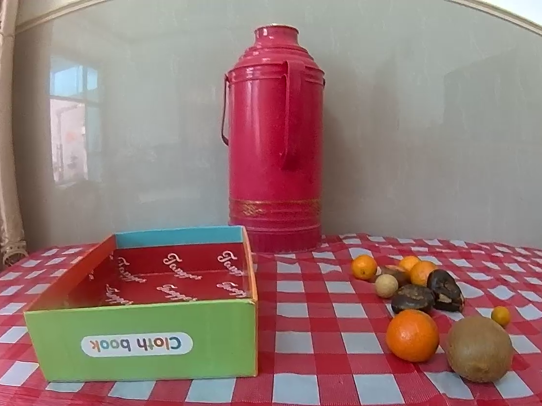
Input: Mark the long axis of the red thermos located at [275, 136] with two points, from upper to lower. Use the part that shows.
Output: [273, 23] and [277, 252]
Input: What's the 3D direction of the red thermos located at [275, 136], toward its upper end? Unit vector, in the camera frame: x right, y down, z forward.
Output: (-0.03, -0.99, -0.16)
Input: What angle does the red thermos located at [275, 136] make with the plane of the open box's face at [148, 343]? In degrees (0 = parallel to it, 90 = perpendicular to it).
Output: 2°
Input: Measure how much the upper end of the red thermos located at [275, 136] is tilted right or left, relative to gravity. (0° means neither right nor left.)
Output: Left by 1°
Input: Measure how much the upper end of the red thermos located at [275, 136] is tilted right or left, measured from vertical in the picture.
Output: Left by 1°
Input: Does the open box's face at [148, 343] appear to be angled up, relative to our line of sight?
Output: Nope
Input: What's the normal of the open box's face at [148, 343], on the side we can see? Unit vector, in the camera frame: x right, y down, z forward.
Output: (0.10, 0.19, -0.98)
